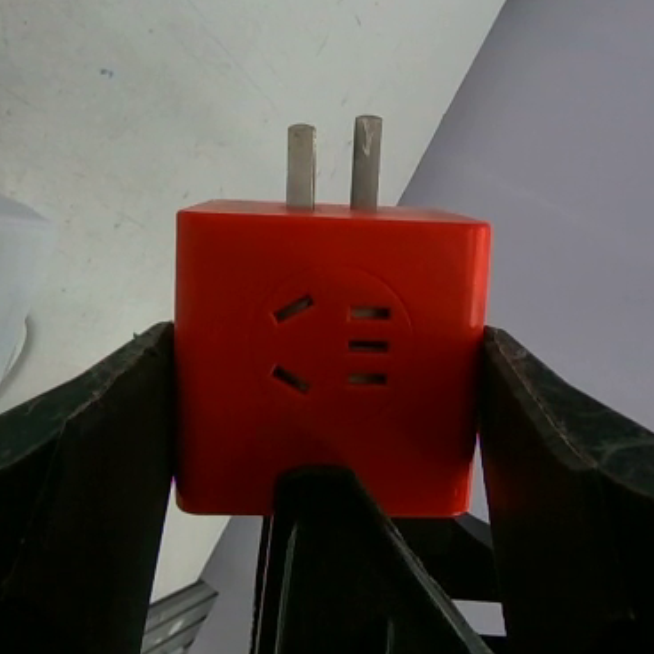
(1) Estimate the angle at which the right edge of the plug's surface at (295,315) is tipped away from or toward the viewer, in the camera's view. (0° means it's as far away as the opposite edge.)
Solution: 0 deg
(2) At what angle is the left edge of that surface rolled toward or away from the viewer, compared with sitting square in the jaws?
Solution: 5 deg toward
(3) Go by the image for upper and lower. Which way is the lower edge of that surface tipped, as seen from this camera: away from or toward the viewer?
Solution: Away
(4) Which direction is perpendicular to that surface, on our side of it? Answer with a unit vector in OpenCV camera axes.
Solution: (0.04, 0.24, -0.97)
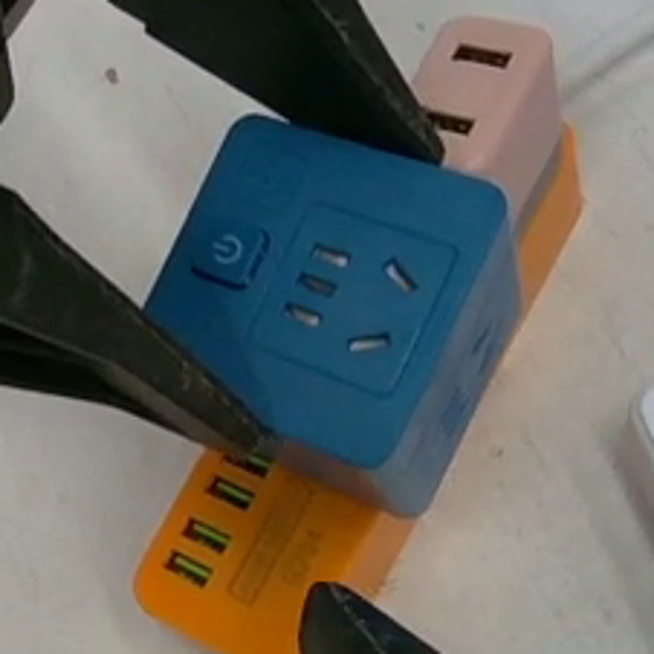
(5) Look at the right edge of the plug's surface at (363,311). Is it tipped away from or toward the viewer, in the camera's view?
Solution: Toward
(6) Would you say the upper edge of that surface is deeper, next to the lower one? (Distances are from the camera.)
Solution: Yes
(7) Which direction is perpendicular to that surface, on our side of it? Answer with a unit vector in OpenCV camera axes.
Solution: (-0.17, -0.31, -0.93)
